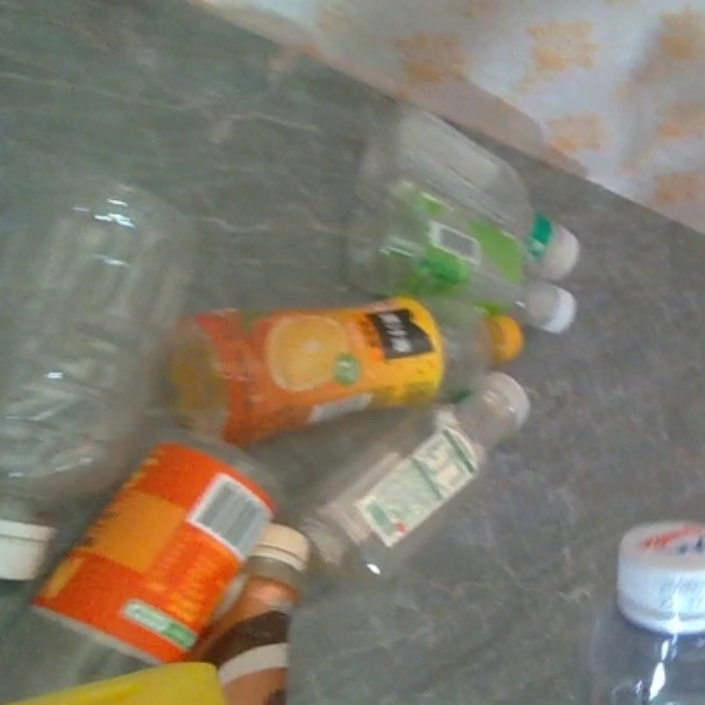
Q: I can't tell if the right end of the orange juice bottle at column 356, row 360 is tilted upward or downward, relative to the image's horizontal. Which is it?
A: up
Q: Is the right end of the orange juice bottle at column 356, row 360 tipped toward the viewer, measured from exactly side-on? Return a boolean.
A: false
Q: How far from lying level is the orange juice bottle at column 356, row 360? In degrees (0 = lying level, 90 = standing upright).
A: 1 degree
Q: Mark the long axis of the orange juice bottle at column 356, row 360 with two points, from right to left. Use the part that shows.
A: column 521, row 334 and column 172, row 390
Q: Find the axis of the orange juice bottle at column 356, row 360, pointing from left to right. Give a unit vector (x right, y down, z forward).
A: x=0.83, y=-0.14, z=0.54
